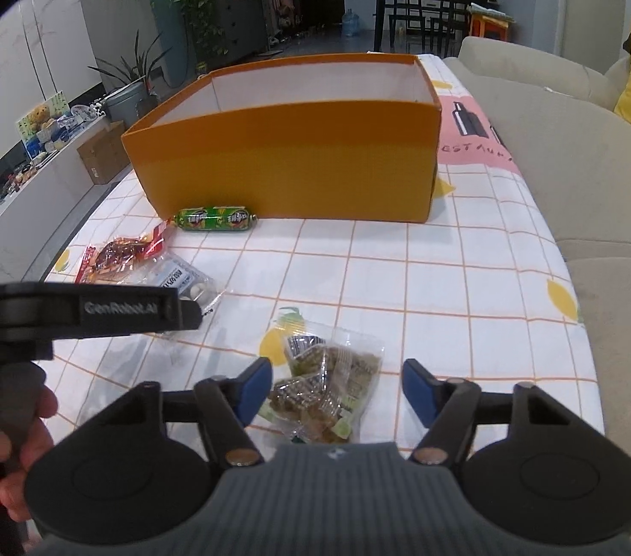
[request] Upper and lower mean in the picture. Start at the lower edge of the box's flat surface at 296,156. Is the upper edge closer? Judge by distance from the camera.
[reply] Yep.
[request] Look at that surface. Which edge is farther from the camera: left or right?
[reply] Left.
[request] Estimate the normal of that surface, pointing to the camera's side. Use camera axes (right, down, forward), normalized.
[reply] [-0.17, 0.77, -0.62]
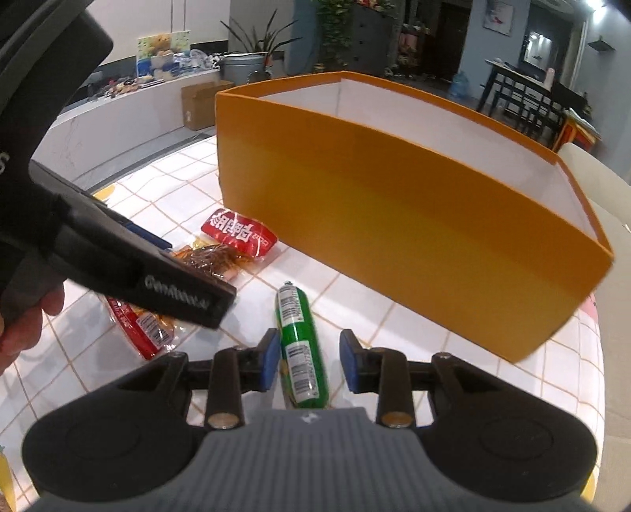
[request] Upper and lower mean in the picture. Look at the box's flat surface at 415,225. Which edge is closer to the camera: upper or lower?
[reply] Upper.
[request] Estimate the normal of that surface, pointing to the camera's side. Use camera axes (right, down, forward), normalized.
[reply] [-0.52, 0.55, -0.65]
